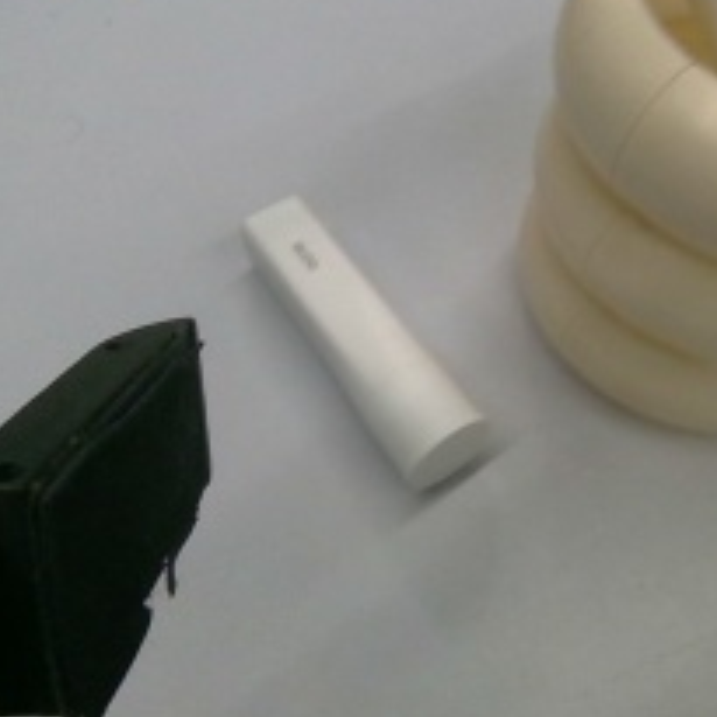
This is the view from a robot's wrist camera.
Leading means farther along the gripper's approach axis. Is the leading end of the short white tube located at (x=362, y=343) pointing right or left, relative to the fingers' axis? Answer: left
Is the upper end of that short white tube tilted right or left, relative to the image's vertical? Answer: left
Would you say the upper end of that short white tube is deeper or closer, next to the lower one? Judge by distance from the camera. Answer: deeper
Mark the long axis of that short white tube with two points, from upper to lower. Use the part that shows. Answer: (x=262, y=207) and (x=461, y=477)
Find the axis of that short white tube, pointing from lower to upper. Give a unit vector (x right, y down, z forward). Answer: x=-0.52, y=-0.71, z=0.47
